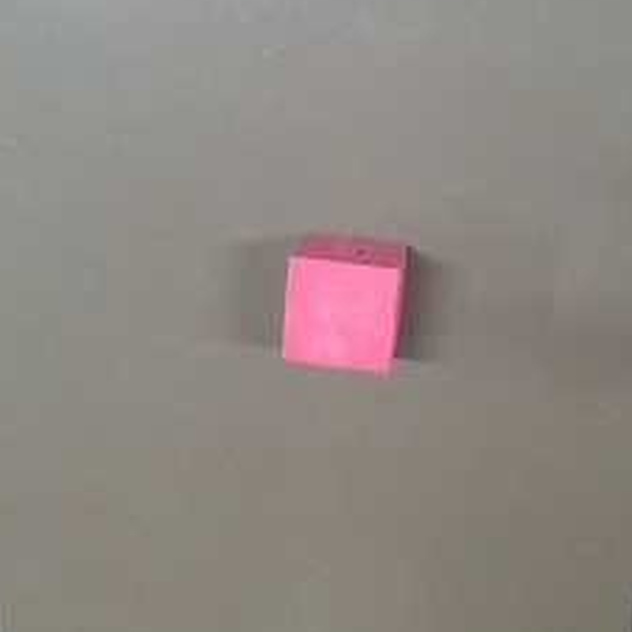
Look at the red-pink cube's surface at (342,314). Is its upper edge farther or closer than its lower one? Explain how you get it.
Normal (right, down, forward): x=-0.18, y=0.28, z=-0.94
Result: closer
